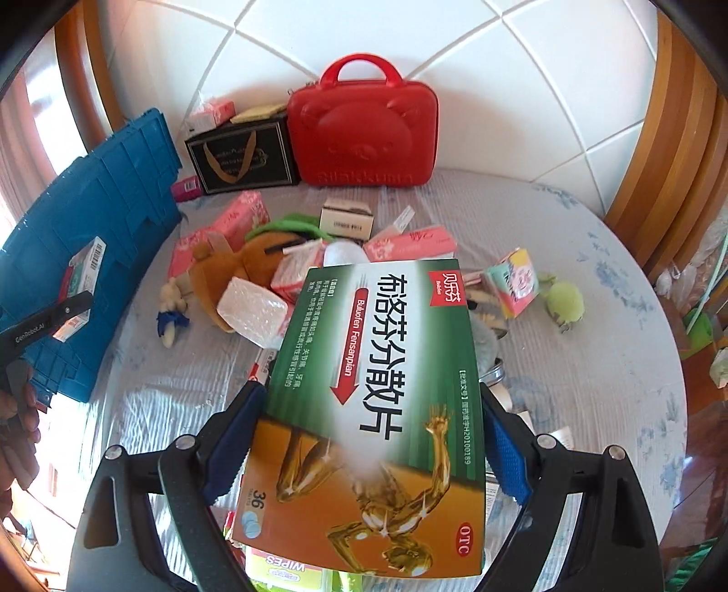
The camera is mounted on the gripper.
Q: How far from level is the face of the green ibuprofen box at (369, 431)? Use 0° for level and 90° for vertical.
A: 8 deg
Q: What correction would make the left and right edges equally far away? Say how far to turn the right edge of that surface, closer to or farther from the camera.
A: turn it farther from the camera by 7 deg
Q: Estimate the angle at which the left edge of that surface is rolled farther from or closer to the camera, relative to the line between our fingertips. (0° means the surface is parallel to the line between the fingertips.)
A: farther from the camera by 8 deg
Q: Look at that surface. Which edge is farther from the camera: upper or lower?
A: the upper edge
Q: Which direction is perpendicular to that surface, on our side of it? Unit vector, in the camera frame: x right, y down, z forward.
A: x=-0.13, y=-0.68, z=-0.72
